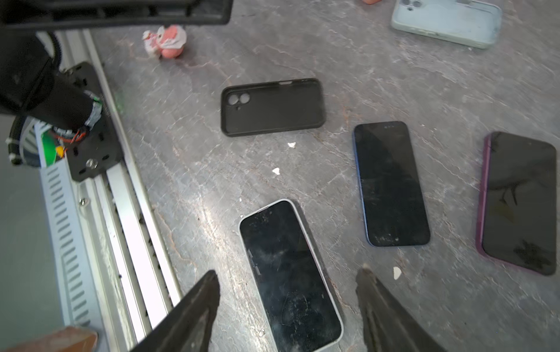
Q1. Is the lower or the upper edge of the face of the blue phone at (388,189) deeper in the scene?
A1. The upper edge

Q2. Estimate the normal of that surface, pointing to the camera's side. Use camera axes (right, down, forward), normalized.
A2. x=-0.13, y=-0.25, z=-0.96

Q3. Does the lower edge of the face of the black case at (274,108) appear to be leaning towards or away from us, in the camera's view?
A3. Towards us

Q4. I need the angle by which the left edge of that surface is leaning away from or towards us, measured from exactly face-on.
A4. 9 degrees away from us

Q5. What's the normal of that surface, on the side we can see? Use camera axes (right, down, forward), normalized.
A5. x=-0.11, y=-0.25, z=-0.96

